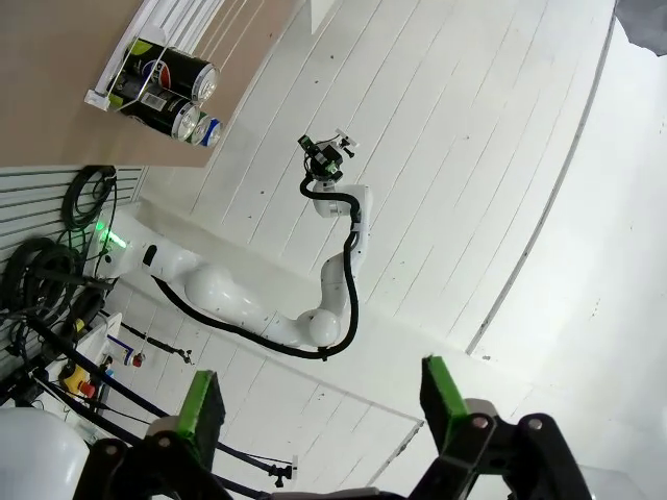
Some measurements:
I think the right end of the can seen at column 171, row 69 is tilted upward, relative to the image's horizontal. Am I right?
no
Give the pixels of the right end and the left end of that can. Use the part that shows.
column 215, row 87 and column 126, row 51
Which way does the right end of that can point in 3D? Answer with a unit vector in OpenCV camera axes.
(0.89, 0.44, 0.15)
